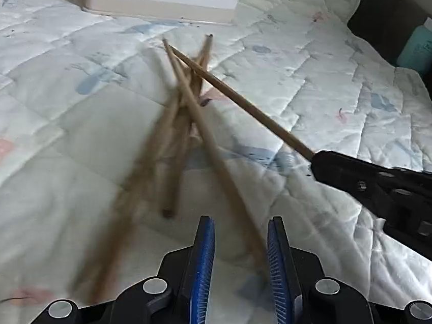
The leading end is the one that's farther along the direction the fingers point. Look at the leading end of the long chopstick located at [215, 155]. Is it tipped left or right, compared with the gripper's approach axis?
left

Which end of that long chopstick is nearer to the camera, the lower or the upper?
lower

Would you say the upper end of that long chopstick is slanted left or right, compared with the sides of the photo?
left

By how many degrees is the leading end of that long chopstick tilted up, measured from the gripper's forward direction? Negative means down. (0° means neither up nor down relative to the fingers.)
35

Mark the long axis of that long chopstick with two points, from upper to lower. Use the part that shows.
[164, 40] and [269, 270]

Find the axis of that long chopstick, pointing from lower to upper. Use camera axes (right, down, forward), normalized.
[-0.33, -0.74, 0.58]

